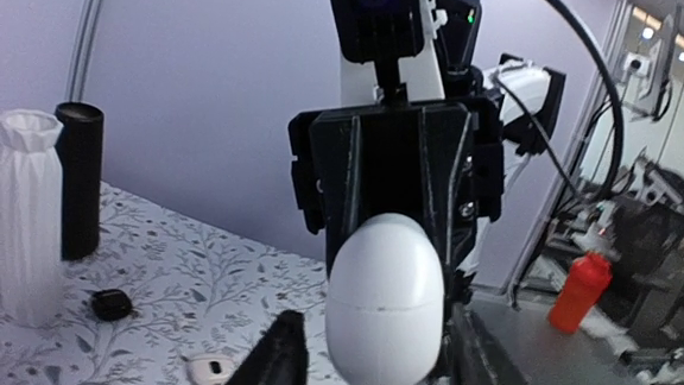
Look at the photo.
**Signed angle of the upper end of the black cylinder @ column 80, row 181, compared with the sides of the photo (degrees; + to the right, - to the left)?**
1

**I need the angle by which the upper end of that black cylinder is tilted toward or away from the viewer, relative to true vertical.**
2° away from the viewer

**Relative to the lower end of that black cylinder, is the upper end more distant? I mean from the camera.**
no

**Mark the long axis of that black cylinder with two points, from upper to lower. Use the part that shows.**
column 86, row 103 and column 82, row 259

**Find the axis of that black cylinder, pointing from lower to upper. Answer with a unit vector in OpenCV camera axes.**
(0.24, -0.91, -0.34)

